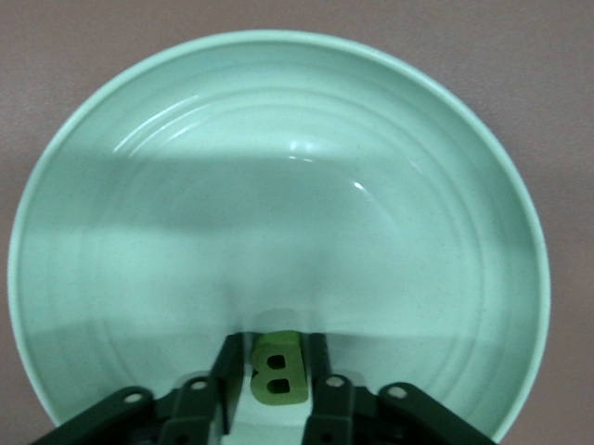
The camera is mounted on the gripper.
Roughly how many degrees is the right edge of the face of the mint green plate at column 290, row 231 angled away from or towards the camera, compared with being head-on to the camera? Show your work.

Normal (right, down, forward): [-0.05, 0.17, -0.98]
Result: 4 degrees towards the camera

